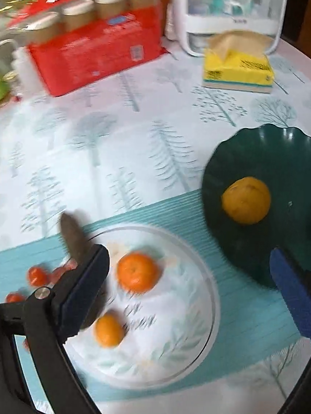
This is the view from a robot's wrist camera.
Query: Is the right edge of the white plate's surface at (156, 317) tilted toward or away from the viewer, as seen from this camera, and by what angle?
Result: 8 degrees toward
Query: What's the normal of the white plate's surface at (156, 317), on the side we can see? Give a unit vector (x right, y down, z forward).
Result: x=-0.13, y=-0.42, z=-0.90
